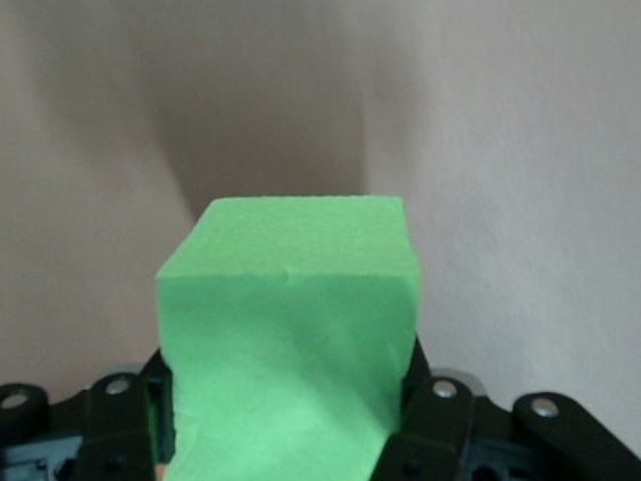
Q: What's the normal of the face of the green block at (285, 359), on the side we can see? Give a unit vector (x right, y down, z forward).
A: x=-0.06, y=0.33, z=-0.94
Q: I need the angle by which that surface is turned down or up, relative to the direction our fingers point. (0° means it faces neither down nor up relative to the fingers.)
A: 5 degrees down
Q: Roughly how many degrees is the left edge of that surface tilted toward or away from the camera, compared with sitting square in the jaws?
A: 2 degrees away from the camera
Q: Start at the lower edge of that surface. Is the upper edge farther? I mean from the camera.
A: no
